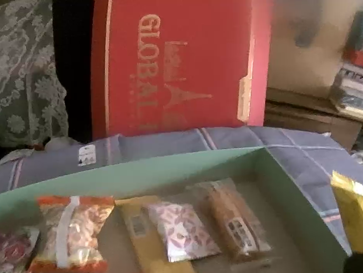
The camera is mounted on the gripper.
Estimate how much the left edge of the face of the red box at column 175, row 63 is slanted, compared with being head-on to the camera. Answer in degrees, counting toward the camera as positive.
2
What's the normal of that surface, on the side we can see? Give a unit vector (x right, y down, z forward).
x=0.06, y=0.18, z=-0.98
